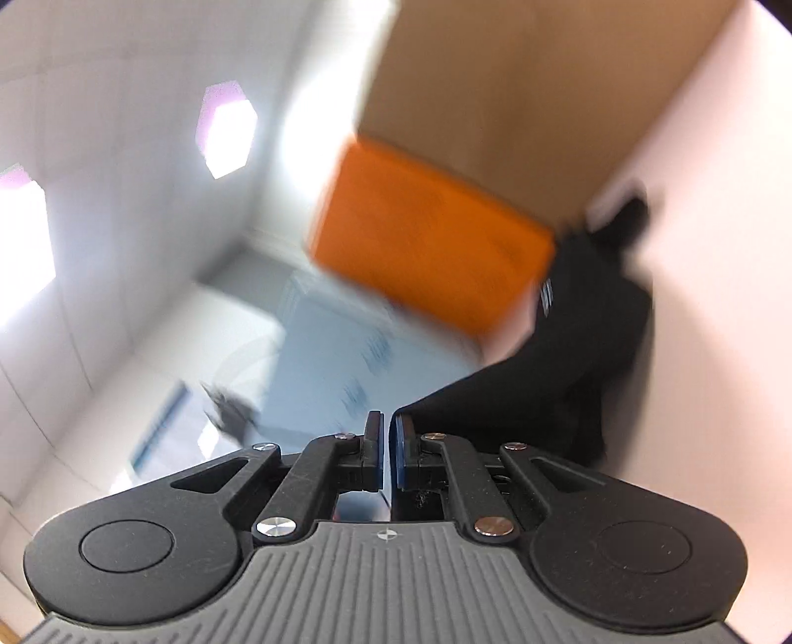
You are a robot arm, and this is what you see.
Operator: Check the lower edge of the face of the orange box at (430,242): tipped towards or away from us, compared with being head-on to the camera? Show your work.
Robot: Normal (right, down, forward): x=-0.22, y=0.68, z=-0.70
Result: Away
